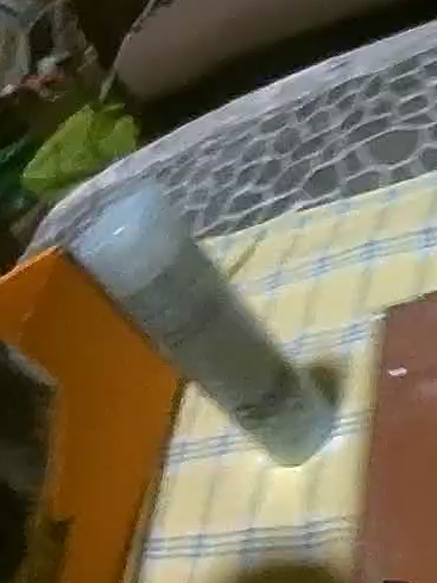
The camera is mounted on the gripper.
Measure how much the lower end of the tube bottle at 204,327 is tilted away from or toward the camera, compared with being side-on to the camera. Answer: Away by 27 deg.
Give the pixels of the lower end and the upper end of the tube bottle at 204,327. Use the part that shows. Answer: 321,450 and 98,198
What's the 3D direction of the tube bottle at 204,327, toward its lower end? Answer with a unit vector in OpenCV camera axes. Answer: [0.61, 0.67, 0.42]
